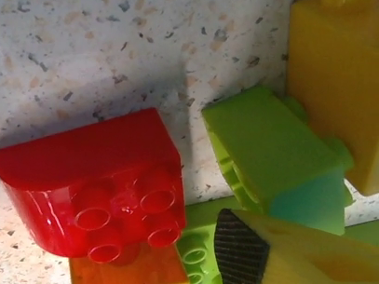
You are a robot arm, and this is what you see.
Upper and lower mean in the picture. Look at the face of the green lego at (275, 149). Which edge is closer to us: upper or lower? The lower edge.
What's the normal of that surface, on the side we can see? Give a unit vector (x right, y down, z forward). x=-0.06, y=-0.53, z=-0.85
